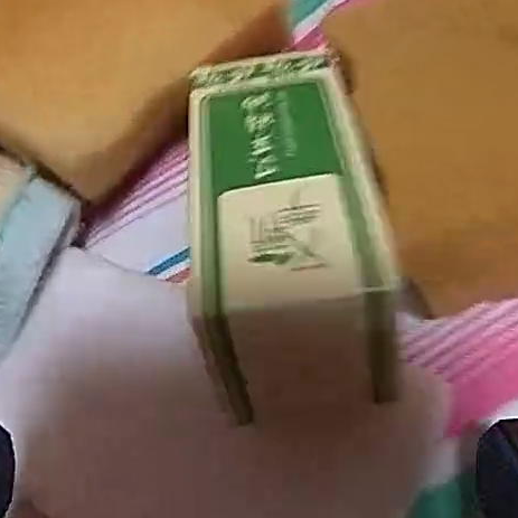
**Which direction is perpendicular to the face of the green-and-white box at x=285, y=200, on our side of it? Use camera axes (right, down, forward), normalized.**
(-0.16, -0.66, -0.73)

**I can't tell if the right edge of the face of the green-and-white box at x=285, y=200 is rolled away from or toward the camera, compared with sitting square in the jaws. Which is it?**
Toward

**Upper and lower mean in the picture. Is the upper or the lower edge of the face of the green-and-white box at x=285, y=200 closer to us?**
Lower

